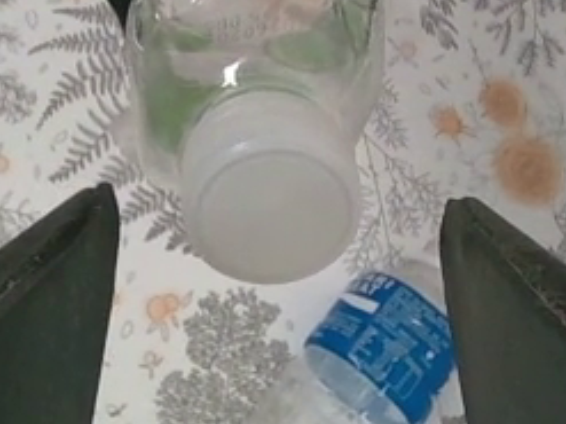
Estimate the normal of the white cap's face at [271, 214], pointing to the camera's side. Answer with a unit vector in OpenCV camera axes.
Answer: [0.14, 0.54, -0.83]
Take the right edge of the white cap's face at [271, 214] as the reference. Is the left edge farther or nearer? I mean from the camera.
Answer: Nearer.
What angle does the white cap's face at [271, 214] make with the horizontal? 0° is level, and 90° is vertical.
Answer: 47 degrees.
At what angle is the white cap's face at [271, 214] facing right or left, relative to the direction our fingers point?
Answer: Right by 10 degrees.
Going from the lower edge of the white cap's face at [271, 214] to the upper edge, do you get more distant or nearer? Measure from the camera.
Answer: Nearer.
